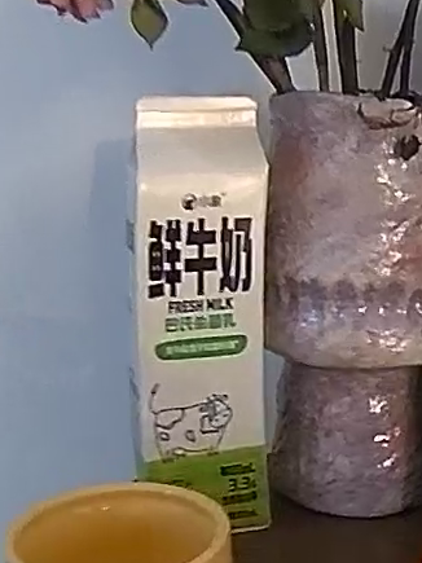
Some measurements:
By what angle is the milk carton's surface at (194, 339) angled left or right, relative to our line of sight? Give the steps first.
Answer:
Normal (right, down, forward): (0.18, 0.16, -0.97)
Result: Right by 10 degrees.
